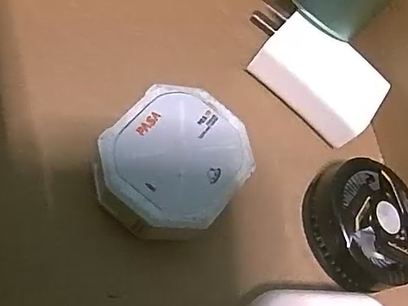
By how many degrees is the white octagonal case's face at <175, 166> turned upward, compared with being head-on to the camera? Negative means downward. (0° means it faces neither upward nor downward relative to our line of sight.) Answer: 25
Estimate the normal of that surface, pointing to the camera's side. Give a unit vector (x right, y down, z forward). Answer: (0.36, -0.42, -0.83)
